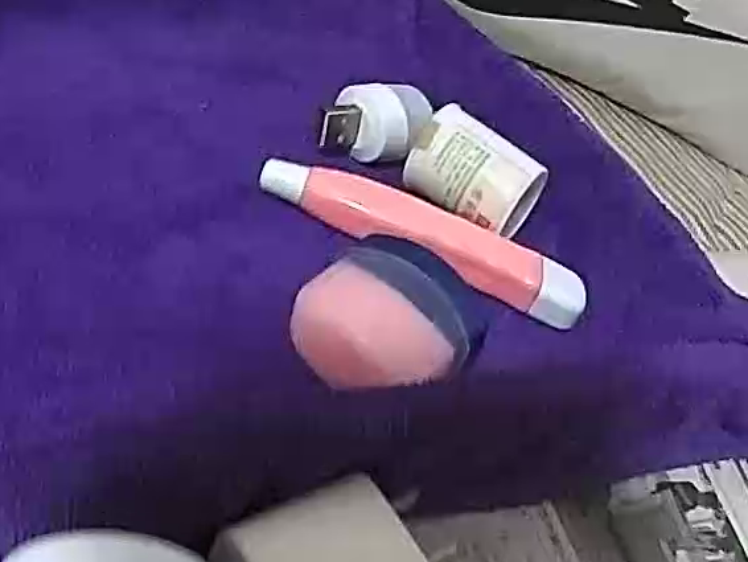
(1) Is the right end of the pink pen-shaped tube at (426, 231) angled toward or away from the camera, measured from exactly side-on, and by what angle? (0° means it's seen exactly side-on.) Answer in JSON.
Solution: {"direction": "away", "degrees": 4}
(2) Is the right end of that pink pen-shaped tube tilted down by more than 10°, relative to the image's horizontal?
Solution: yep
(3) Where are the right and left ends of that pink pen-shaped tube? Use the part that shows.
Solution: (584, 308) and (263, 169)
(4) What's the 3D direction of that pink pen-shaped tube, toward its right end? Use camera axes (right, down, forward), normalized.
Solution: x=0.93, y=0.36, z=0.03
